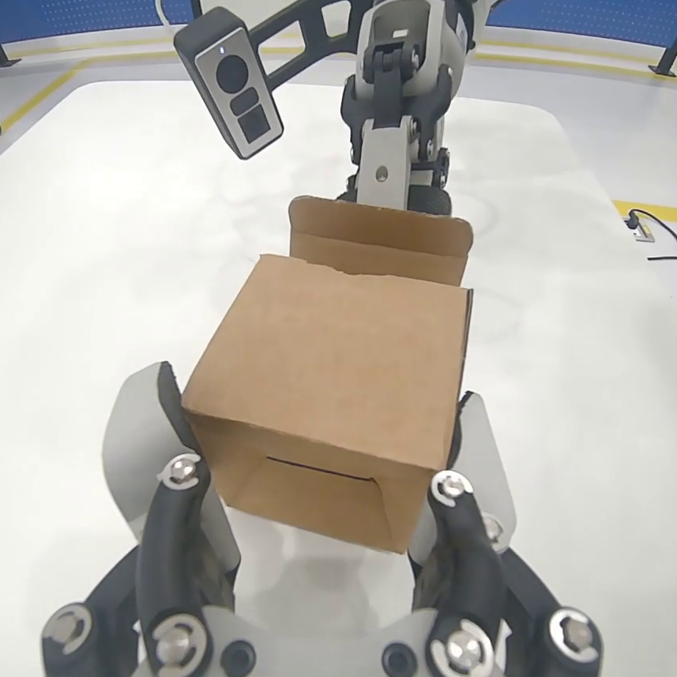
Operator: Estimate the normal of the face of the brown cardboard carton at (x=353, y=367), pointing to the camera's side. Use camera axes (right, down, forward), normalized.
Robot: (-0.02, -0.65, -0.76)
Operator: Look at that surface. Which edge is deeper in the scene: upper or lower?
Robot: the upper edge
